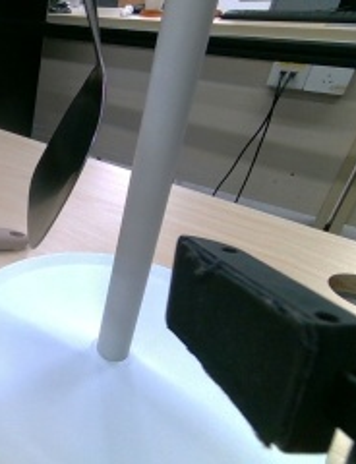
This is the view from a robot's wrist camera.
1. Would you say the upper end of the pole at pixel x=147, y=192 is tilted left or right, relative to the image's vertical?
Right.
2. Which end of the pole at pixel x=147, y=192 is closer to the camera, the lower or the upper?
Upper.
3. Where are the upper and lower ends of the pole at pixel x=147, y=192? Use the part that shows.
x=191, y=0 and x=108, y=360
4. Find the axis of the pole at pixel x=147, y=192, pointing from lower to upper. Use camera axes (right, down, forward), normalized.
[0.22, -0.87, -0.45]
